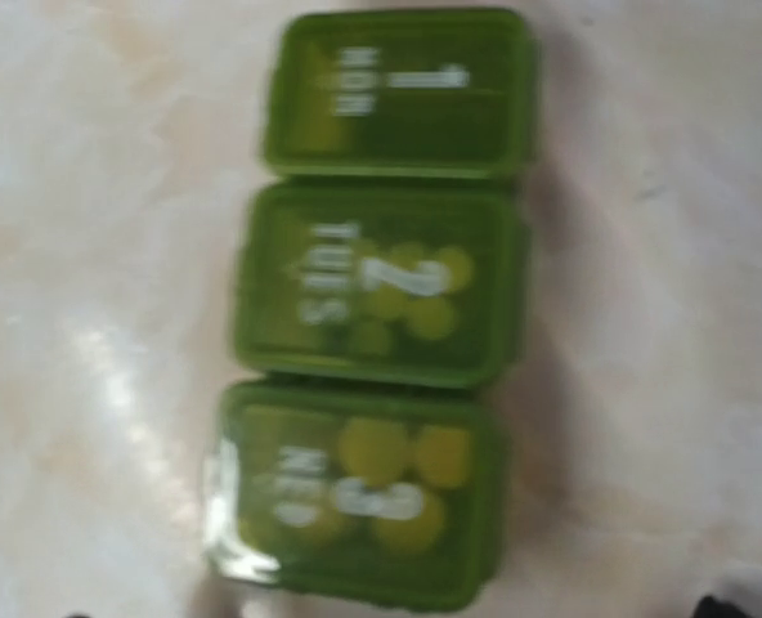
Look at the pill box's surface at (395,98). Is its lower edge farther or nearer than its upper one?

nearer

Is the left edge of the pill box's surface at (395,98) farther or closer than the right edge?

farther

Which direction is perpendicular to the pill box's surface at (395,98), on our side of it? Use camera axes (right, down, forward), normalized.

[-0.18, -0.16, -0.97]

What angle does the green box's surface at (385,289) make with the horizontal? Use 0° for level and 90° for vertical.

2 degrees

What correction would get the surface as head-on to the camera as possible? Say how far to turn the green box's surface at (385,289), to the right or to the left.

turn it right by 13 degrees

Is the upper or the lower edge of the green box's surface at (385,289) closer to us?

lower

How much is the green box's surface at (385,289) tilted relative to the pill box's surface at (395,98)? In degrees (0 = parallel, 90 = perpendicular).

3 degrees

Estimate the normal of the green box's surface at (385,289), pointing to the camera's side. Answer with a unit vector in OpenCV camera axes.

[-0.22, -0.18, -0.96]

